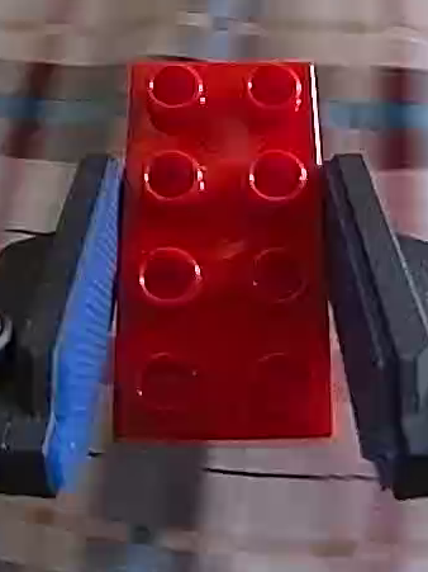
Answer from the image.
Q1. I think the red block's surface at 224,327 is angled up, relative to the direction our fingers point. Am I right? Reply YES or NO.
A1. YES

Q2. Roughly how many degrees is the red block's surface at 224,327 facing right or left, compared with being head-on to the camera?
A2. 4 degrees left

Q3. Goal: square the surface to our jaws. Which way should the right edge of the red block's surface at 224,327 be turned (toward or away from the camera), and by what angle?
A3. Turn it 4 degrees away from the camera

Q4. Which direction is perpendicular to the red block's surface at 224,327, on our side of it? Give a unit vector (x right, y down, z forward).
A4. x=-0.08, y=-0.03, z=-1.00

